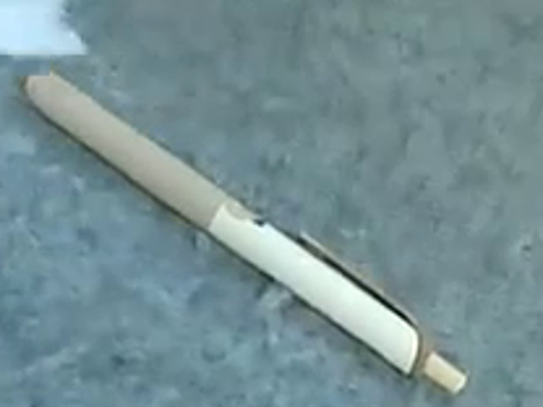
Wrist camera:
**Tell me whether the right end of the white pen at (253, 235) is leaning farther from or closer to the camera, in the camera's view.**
closer

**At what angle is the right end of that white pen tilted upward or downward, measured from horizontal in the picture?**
down by 35°

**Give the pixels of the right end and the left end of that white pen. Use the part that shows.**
(466, 382) and (26, 78)

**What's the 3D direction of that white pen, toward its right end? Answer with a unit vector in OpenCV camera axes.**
(0.82, 0.54, -0.21)

